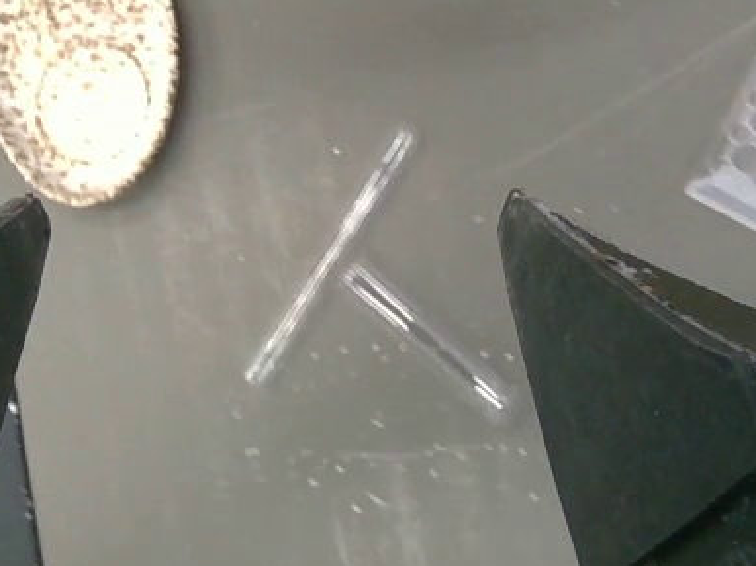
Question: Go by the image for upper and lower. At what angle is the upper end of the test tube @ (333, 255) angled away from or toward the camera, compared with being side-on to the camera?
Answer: 1 deg toward.

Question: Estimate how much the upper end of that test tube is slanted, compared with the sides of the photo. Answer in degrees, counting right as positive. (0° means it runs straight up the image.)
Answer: 32

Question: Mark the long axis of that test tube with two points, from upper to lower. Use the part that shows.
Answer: (410, 131) and (252, 383)

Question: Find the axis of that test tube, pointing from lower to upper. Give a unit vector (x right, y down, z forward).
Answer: (0.54, -0.84, -0.02)

